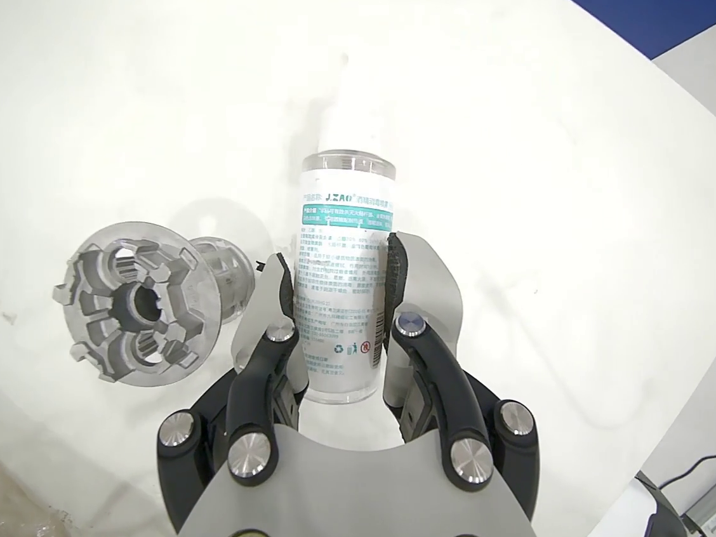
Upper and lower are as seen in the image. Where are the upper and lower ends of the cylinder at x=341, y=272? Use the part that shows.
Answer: x=342, y=149 and x=340, y=403
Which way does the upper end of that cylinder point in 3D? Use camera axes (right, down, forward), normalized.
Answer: [0.00, -1.00, -0.05]
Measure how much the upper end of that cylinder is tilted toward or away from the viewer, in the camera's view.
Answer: Toward by 4°.
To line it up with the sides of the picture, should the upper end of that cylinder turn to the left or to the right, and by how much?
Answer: 0°.
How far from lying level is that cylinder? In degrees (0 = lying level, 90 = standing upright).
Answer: 4°.
